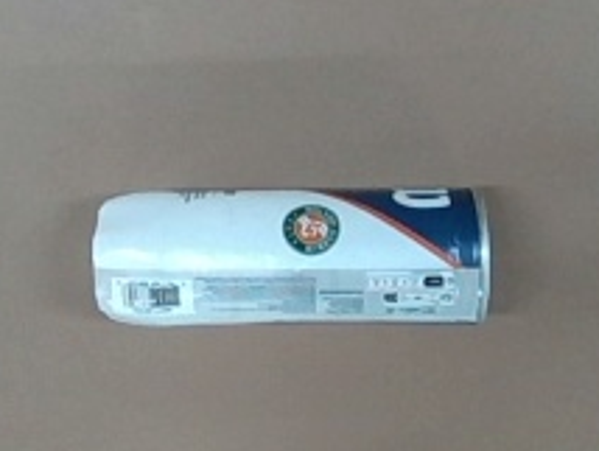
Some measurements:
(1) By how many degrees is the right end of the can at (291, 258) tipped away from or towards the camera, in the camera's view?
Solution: 5 deg away
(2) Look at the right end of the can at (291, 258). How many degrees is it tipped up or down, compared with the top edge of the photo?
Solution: 2 deg up
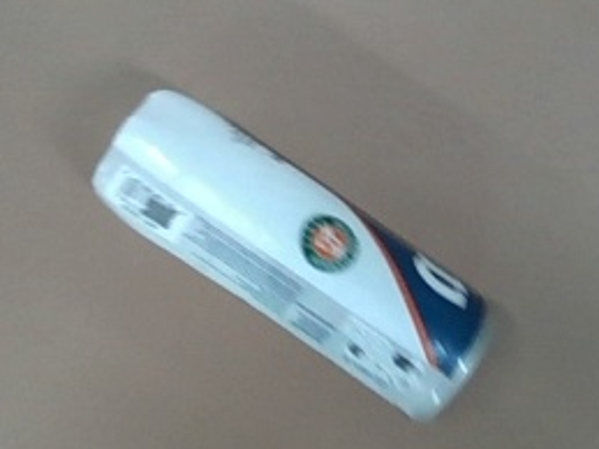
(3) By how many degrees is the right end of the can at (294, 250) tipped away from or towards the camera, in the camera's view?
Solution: 11 deg away
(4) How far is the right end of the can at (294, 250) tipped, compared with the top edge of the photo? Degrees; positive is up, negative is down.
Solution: -35
